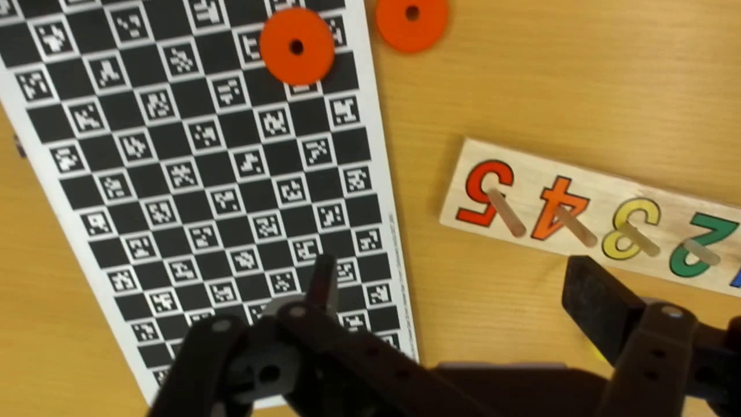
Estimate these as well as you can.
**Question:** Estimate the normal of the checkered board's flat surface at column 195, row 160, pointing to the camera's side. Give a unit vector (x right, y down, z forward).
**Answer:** (0.03, 0.36, -0.93)

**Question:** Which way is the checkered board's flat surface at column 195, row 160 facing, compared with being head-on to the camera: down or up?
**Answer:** down

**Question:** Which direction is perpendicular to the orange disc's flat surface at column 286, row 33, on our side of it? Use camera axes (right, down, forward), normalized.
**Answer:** (0.01, 0.34, -0.94)

